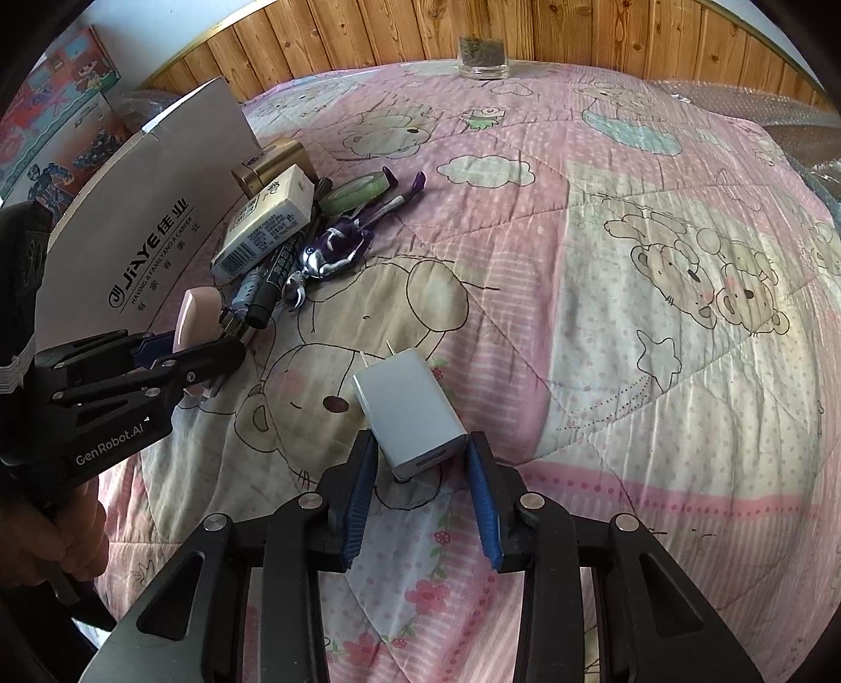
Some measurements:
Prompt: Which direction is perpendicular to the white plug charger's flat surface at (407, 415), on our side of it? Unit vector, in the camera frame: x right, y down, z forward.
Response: x=-0.08, y=-0.60, z=-0.80

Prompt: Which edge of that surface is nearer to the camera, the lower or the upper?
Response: lower

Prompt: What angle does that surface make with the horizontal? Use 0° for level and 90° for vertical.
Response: 11°

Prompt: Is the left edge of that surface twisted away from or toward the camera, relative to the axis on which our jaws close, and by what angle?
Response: away by 5°

